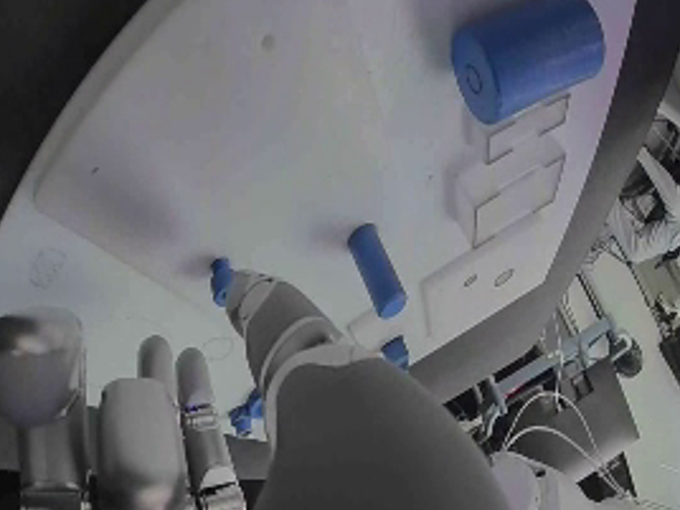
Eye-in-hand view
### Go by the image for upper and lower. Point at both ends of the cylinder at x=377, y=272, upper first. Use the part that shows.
x=357, y=230 and x=395, y=315

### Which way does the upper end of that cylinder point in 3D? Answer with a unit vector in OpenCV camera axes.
(-0.39, -0.74, 0.55)

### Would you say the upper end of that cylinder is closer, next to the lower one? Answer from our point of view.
No.

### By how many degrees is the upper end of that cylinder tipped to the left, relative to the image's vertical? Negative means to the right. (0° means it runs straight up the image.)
24

